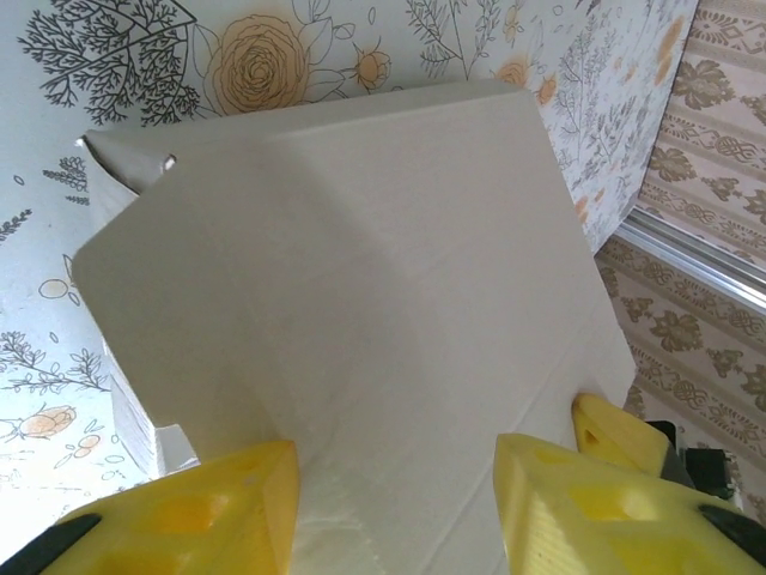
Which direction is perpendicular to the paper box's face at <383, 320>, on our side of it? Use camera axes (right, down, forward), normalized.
x=0.68, y=-0.18, z=-0.71
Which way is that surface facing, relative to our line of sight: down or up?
up
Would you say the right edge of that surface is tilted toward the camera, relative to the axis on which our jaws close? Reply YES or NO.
NO
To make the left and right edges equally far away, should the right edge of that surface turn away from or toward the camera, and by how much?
turn it toward the camera by 44 degrees
